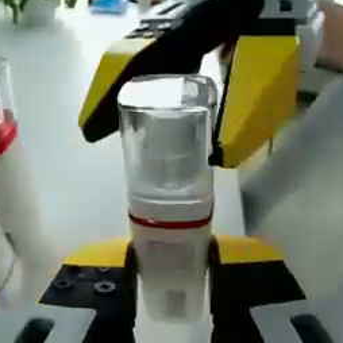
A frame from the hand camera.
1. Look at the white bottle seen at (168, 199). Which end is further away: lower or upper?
The lower end.
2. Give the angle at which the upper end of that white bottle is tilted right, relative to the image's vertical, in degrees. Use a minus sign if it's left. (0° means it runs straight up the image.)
-2
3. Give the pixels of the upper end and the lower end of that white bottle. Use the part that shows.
(163, 75) and (174, 321)
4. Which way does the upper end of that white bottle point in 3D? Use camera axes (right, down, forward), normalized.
[-0.03, -0.89, -0.46]
